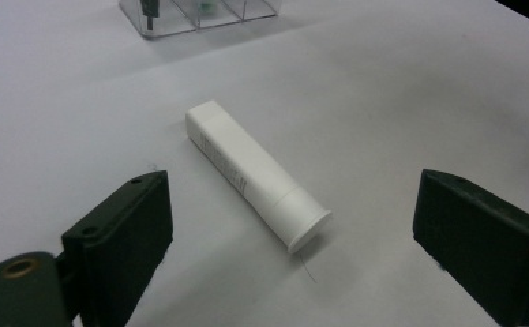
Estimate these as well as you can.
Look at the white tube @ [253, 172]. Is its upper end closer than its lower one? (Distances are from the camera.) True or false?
false
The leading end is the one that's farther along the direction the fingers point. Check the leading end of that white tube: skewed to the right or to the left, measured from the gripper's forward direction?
to the left
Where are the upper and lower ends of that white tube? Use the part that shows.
[192, 107] and [314, 236]
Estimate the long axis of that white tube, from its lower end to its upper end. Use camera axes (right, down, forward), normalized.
(-0.65, -0.67, 0.37)
